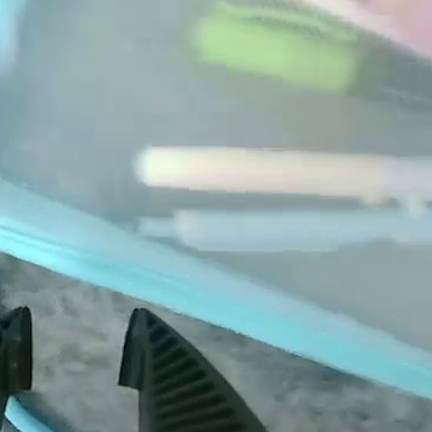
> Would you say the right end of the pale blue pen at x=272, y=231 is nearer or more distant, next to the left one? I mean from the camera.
more distant
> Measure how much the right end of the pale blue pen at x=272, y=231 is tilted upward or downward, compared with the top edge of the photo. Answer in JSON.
{"direction": "up", "degrees": 1}
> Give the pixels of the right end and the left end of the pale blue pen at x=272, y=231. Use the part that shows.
x=431, y=229 and x=139, y=232
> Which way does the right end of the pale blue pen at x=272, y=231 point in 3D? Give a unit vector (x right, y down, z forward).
[0.96, 0.00, 0.28]
